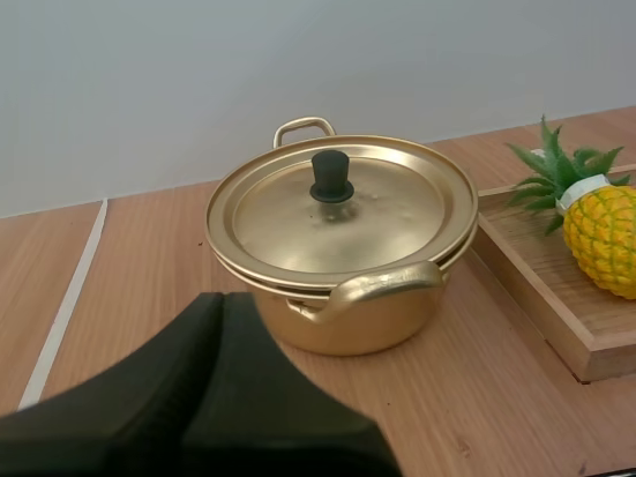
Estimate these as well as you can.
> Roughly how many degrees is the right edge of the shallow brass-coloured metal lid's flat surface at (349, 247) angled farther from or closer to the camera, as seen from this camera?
closer by 7°
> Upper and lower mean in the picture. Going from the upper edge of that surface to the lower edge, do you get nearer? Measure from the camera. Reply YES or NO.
YES
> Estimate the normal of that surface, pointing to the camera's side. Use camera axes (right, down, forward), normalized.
[-0.11, -0.80, -0.59]
